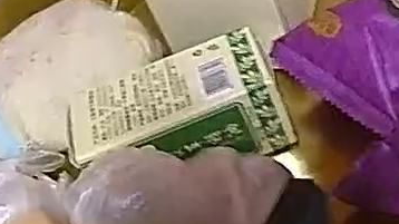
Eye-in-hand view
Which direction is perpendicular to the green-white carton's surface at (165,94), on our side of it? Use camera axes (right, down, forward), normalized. x=-0.35, y=-0.63, z=-0.69
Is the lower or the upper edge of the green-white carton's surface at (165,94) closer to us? Lower.
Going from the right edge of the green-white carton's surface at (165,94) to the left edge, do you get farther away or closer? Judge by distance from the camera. Farther away.
